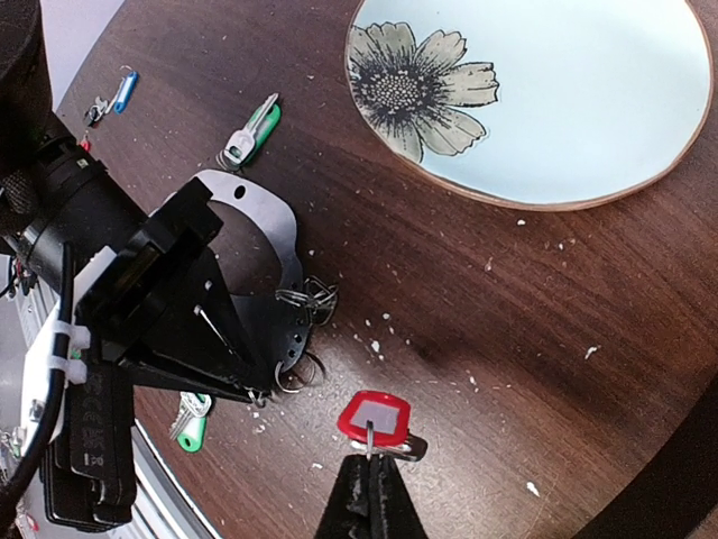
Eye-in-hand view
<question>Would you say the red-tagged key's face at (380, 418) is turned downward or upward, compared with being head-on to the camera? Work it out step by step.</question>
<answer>Normal (right, down, forward): [0.05, -0.84, -0.55]
Result: upward</answer>
